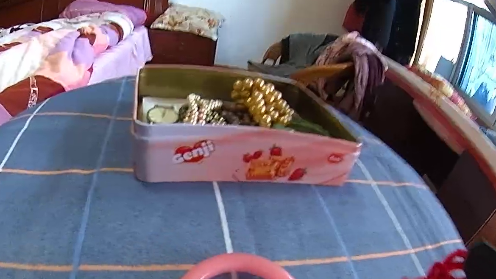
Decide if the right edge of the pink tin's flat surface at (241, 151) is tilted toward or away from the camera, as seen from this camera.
Away.

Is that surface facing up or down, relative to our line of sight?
Down.

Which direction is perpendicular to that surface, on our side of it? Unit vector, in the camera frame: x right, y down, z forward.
(0.32, 0.46, -0.83)

